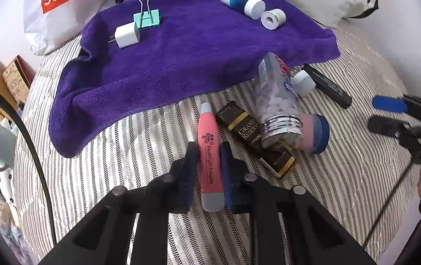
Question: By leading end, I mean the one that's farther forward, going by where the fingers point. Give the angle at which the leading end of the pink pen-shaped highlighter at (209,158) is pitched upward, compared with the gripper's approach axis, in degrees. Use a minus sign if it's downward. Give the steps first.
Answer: Ends: upper (205,102); lower (214,212)
Axis, lower to upper (right, down, forward): (-0.08, -0.94, 0.34)
Fingers: (-0.03, -0.42, 0.91)
Result: 45

